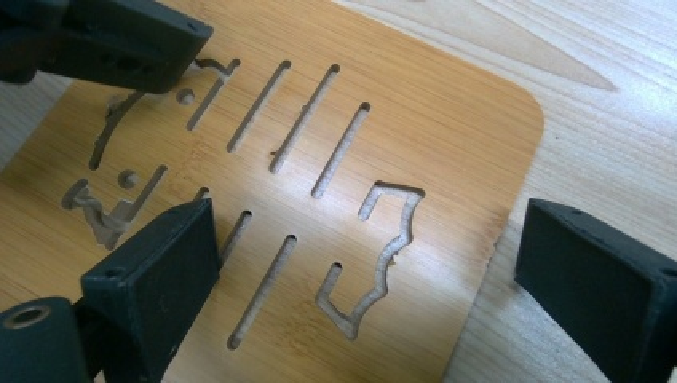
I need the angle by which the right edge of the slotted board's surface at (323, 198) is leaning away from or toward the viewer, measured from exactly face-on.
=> 2 degrees toward
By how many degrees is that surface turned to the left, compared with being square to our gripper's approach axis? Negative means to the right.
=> 0
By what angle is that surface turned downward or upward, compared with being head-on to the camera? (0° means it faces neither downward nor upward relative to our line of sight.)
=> 12 degrees up
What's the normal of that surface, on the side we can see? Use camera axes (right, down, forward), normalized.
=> (0.00, -0.23, -0.97)
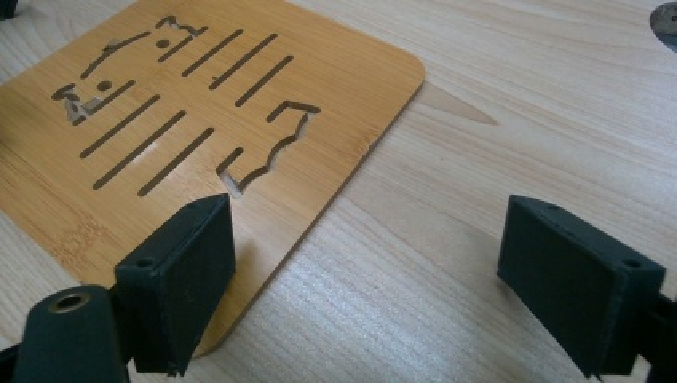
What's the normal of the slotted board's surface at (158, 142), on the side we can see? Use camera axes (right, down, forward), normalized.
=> (-0.01, -0.49, -0.87)
